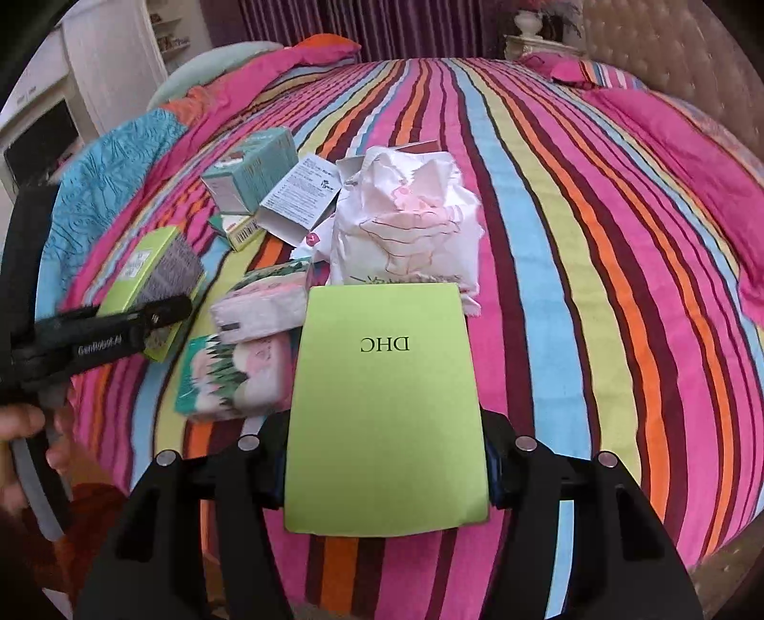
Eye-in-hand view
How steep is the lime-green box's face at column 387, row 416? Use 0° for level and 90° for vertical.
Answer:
7 degrees
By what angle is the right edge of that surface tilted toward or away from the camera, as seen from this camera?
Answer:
toward the camera by 1 degree
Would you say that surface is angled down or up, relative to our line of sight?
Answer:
up
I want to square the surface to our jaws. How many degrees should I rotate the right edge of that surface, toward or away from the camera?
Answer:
turn it away from the camera by 1 degree
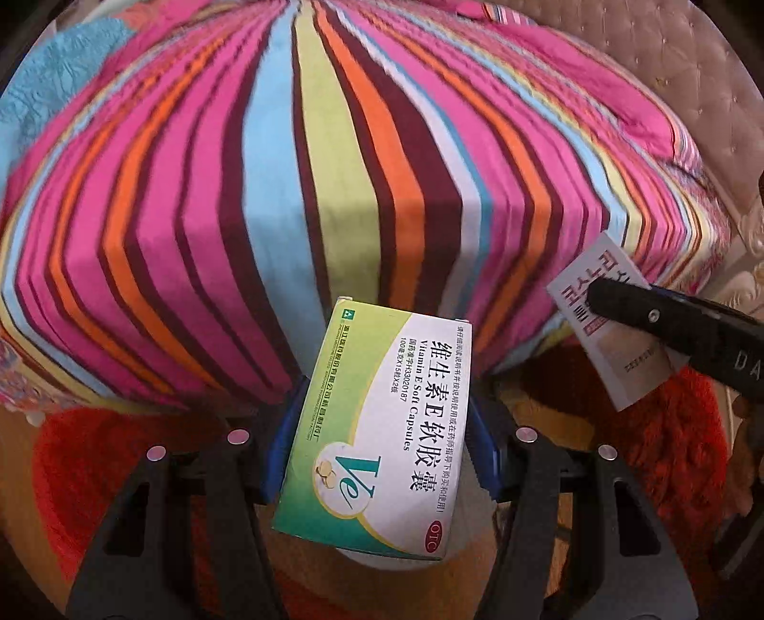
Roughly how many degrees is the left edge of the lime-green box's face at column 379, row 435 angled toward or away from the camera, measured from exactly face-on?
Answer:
toward the camera by 1 degree
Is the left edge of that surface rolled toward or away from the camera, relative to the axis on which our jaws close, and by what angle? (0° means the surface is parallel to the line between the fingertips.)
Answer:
toward the camera by 1 degree
